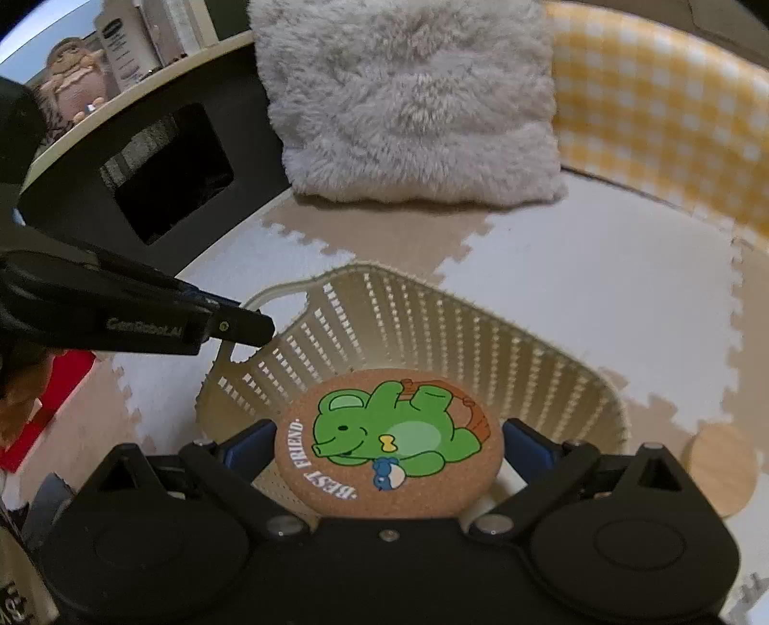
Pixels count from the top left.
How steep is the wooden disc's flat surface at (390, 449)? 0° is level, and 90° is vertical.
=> 21°.
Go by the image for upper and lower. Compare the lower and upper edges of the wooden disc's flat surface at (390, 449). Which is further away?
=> The upper edge.
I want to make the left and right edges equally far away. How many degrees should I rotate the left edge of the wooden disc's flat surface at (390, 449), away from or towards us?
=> 0°.
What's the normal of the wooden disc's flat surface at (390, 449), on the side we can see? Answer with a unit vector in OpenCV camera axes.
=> x=0.00, y=-0.86, z=-0.52
